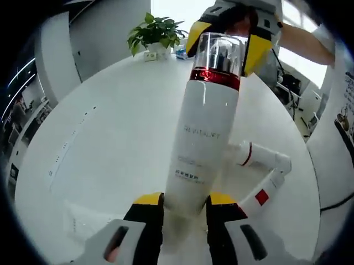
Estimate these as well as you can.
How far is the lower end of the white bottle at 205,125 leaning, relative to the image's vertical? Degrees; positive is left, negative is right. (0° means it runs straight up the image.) 13
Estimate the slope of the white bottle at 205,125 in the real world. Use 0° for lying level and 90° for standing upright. 47°
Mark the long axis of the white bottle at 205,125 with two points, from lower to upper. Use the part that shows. 179,215 and 222,34
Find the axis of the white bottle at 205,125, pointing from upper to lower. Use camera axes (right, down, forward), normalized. x=-0.22, y=0.97, z=0.11
